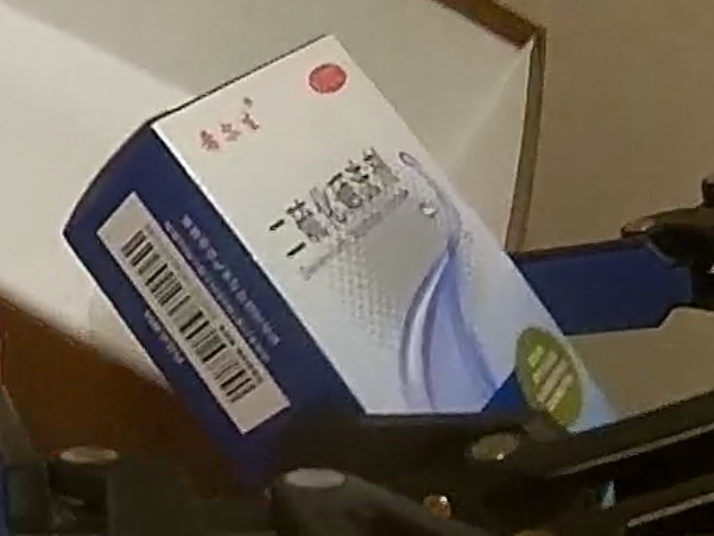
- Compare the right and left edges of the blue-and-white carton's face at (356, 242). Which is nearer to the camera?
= left
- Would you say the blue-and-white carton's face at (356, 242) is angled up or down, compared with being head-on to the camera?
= up
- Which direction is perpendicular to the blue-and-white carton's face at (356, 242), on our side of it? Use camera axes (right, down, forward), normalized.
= [0.59, -0.43, -0.68]
